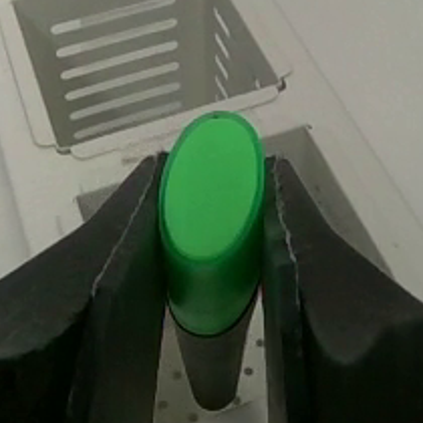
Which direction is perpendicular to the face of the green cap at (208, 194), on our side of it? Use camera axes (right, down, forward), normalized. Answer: [-0.05, -0.42, -0.91]
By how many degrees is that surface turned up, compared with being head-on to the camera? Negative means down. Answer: 26
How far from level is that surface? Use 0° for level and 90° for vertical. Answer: 9 degrees
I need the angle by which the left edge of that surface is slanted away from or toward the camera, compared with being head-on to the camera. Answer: away from the camera by 3 degrees
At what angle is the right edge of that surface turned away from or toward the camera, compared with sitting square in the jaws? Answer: toward the camera by 1 degree
